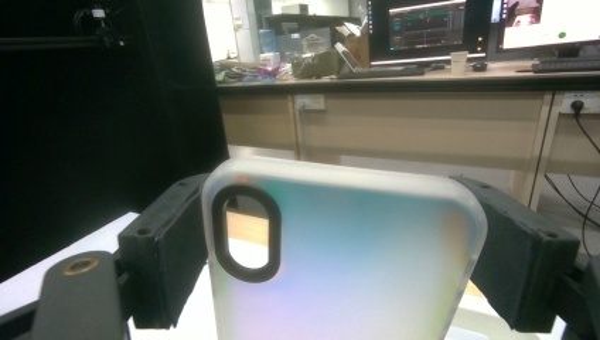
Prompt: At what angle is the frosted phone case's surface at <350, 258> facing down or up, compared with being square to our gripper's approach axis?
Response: 3° down

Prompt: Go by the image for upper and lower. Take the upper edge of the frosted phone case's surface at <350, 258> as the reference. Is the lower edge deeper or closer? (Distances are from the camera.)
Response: Deeper

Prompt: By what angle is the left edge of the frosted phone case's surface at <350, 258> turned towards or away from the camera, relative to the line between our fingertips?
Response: 7° away

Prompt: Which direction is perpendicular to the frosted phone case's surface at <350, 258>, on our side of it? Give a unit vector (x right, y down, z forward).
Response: [-0.11, 0.36, -0.93]

